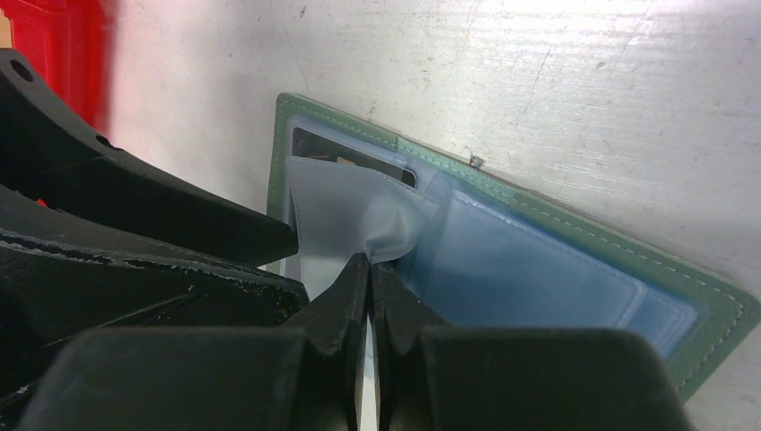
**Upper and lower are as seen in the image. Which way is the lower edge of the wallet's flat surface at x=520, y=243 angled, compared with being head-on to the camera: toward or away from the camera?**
away from the camera

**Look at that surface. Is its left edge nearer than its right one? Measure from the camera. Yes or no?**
no

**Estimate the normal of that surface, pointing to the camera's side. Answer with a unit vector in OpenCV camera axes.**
(-0.60, 0.20, -0.78)

